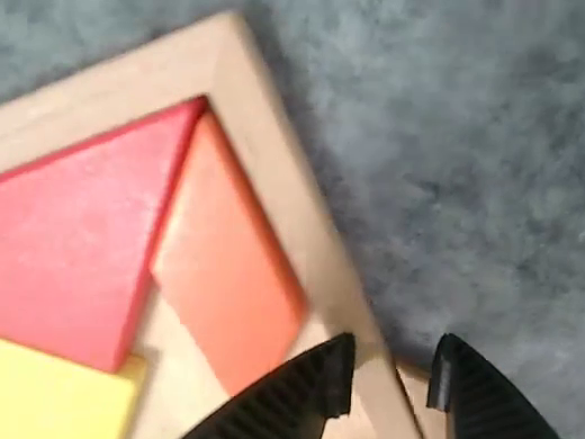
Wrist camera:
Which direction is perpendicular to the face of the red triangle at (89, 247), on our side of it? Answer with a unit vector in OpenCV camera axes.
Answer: x=-0.17, y=0.42, z=-0.89
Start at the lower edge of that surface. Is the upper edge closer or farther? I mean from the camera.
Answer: Closer
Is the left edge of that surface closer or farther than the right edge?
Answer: Farther
